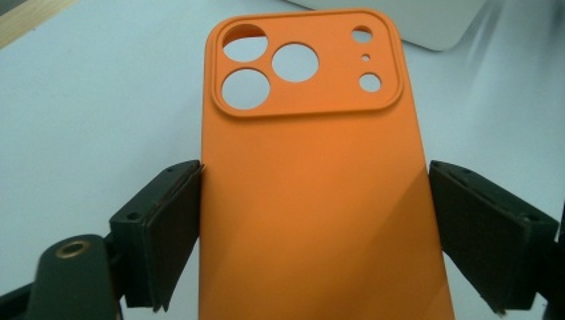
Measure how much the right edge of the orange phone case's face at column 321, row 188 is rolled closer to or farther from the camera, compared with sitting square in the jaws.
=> closer to the camera by 1 degree
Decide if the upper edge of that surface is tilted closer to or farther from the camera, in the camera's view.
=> farther from the camera
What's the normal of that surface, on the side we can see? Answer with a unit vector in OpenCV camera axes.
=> [-0.01, -0.27, -0.96]
